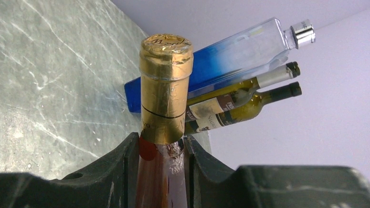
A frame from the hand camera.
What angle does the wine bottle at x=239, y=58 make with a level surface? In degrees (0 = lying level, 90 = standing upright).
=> 86 degrees
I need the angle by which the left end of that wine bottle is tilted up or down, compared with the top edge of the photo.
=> 25 degrees down
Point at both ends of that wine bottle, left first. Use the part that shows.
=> x=182, y=85 and x=312, y=25
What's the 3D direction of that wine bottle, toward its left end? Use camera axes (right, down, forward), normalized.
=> x=-0.86, y=0.36, z=0.36
